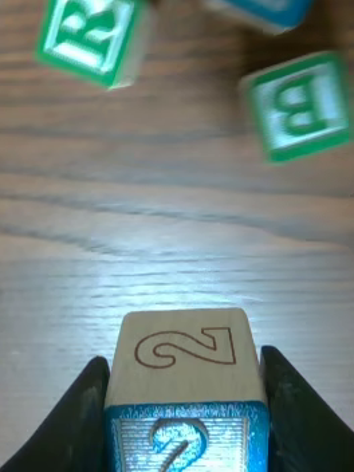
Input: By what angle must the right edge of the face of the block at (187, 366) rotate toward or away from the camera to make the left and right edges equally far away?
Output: turn it 2° away from the camera
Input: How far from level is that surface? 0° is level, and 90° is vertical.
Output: 88°
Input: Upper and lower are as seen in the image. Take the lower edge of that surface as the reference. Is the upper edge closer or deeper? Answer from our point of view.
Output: deeper
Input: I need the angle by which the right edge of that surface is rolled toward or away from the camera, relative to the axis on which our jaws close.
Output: 3° toward
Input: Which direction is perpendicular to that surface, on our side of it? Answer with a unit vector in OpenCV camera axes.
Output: x=-0.04, y=-0.92, z=-0.39
